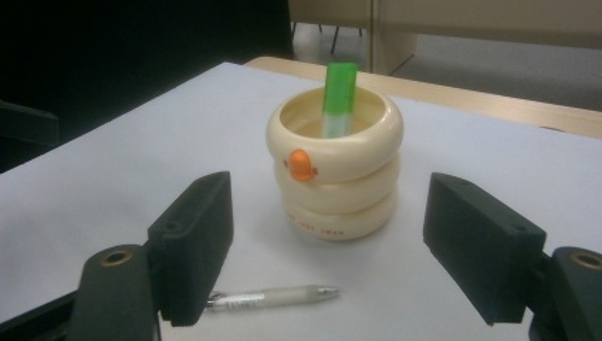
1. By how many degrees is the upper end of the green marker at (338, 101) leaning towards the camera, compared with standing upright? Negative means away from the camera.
-37
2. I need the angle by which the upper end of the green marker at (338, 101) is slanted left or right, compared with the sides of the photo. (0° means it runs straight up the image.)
Right by 7 degrees
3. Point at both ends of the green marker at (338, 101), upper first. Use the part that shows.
(343, 62) and (334, 138)
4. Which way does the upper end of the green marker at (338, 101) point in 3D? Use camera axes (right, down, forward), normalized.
[0.12, -0.99, -0.07]
